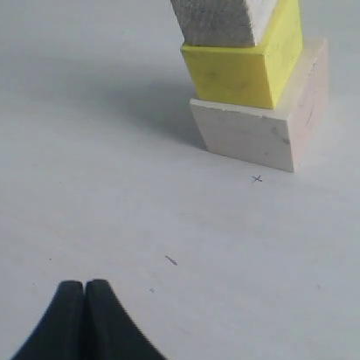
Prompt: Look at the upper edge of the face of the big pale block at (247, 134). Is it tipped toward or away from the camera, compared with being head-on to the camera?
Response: Toward

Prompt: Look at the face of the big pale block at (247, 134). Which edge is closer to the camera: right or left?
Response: Right

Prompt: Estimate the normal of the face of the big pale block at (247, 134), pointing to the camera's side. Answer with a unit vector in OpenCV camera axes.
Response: x=-0.44, y=0.83, z=-0.34

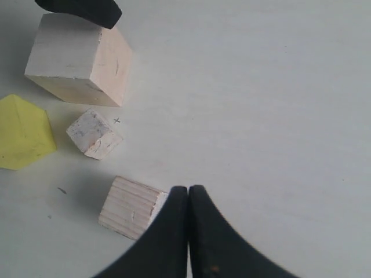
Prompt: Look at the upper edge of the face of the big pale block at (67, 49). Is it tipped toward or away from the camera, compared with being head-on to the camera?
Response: Away

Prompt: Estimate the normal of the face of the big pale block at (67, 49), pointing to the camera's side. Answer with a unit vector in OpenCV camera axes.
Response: x=-0.21, y=-0.23, z=-0.95

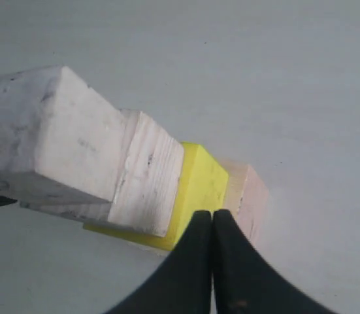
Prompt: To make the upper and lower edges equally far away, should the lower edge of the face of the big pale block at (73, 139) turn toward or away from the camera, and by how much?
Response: Turn it 2 degrees toward the camera

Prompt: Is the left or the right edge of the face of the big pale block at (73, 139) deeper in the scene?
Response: Right

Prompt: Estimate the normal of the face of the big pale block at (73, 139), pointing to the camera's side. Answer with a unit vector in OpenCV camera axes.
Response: x=0.88, y=0.05, z=-0.47

